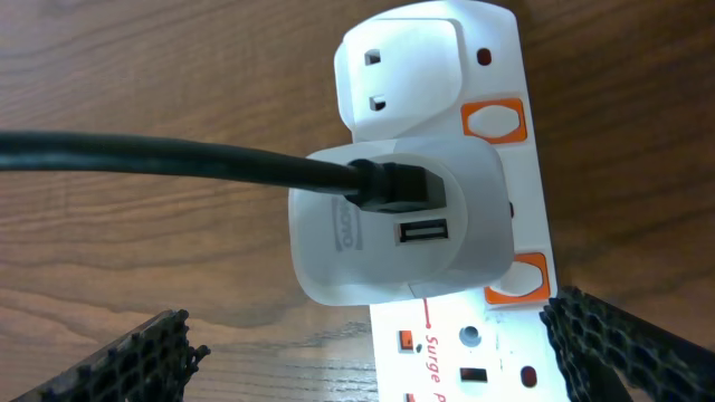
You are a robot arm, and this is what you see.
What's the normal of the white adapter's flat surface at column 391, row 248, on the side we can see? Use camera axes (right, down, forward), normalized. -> (-0.37, -0.06, -0.93)
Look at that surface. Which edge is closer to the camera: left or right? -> right
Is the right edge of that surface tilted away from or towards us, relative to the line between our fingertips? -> towards
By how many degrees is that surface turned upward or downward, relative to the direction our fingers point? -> 28 deg up
